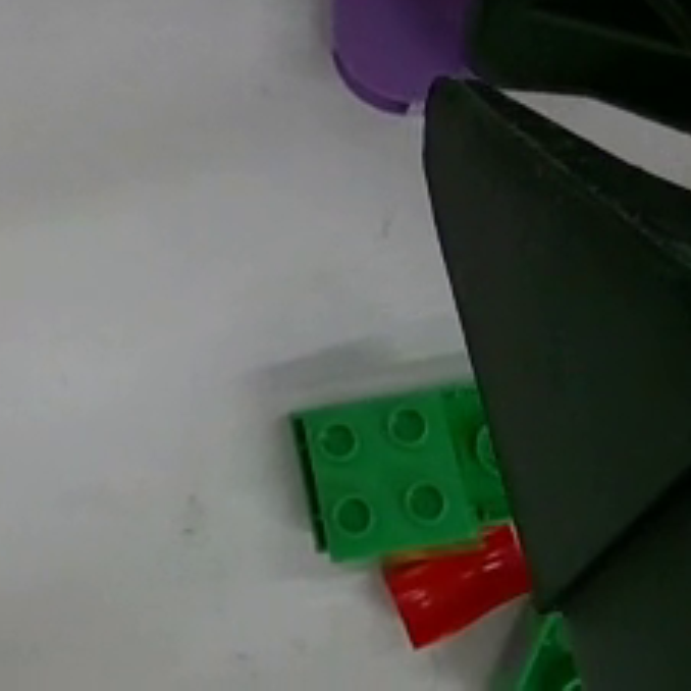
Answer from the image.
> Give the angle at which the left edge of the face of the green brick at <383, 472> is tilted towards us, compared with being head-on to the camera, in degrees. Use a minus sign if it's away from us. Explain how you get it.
Normal (right, down, forward): (-0.16, -0.22, -0.96)
Result: -7
